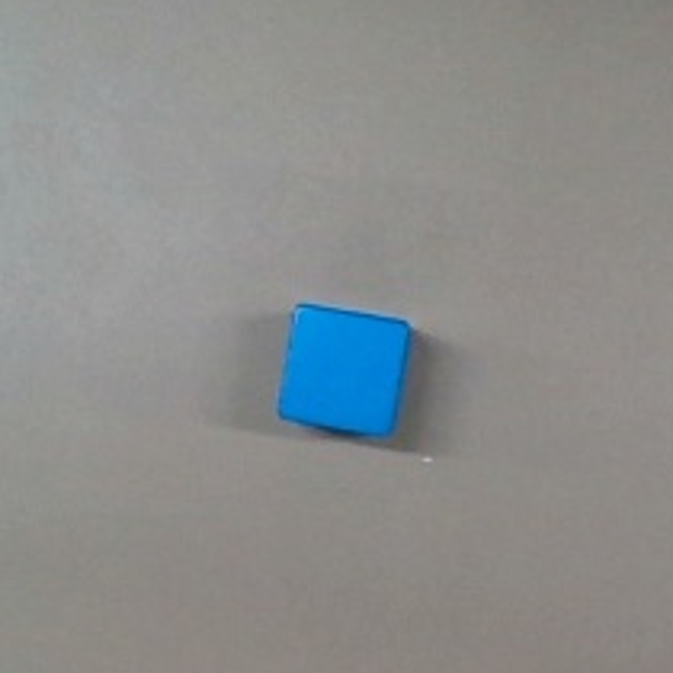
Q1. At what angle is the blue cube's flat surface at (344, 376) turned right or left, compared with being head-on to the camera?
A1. 5 degrees left

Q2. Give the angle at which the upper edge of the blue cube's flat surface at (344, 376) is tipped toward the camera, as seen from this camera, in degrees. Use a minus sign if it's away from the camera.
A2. -1

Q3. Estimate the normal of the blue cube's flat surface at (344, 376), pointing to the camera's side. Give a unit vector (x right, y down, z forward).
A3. [-0.10, -0.05, -0.99]

